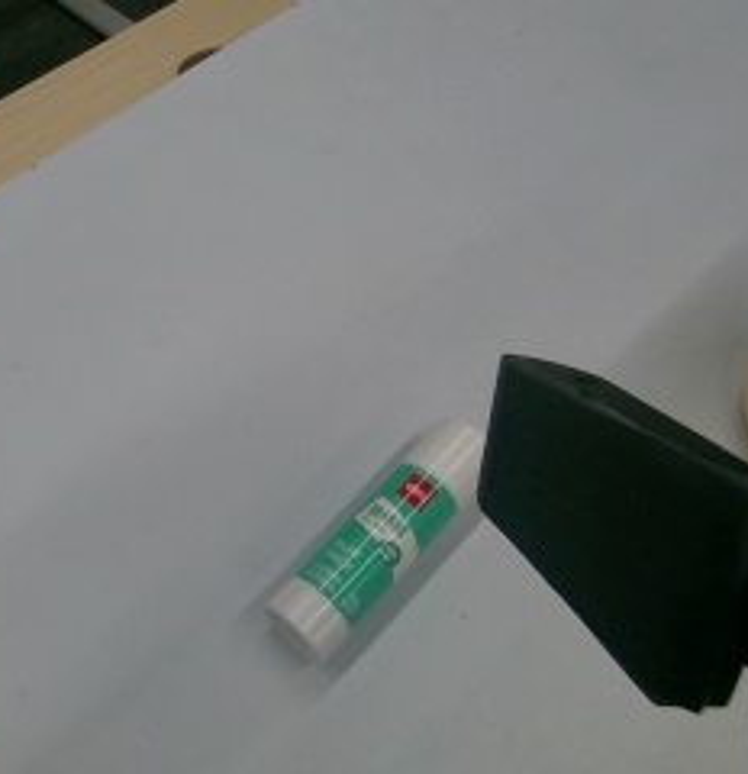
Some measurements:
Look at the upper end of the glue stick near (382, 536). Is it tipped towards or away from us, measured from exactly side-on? away
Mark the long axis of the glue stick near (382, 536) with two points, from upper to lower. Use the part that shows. (476, 430) and (289, 641)
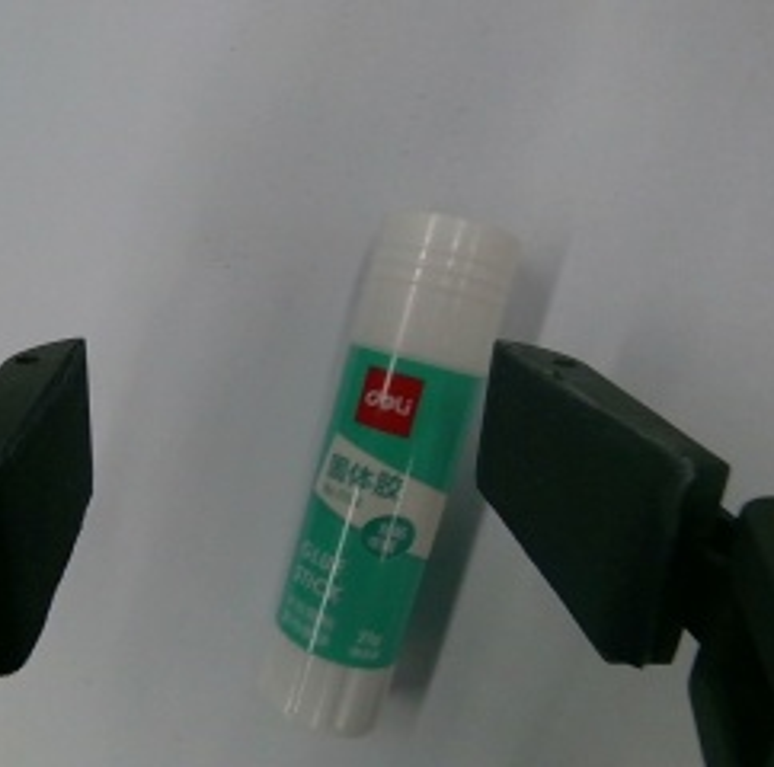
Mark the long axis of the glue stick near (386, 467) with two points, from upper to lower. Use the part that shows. (453, 217) and (315, 727)
